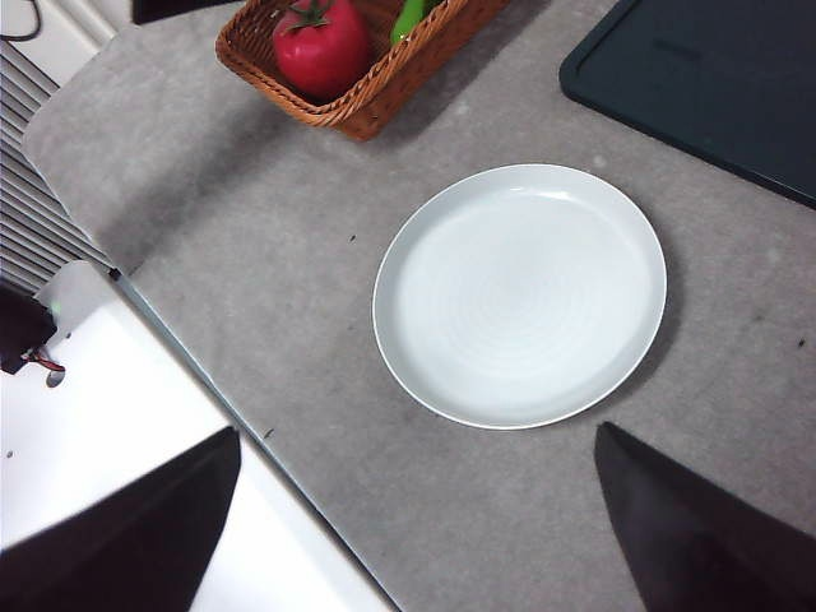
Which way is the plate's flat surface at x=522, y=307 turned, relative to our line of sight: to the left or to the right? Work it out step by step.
Normal (right, down, forward): [-0.34, -0.40, -0.85]
Result: Left.
